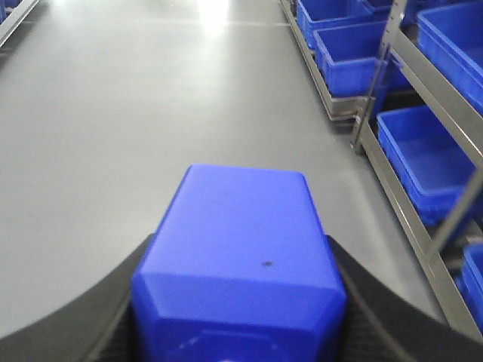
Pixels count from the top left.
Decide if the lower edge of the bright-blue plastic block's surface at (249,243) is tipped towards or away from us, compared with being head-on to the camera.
towards us
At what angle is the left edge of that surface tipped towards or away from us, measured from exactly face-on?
6 degrees towards us
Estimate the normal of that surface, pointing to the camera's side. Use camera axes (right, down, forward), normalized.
(0.06, -0.87, -0.49)
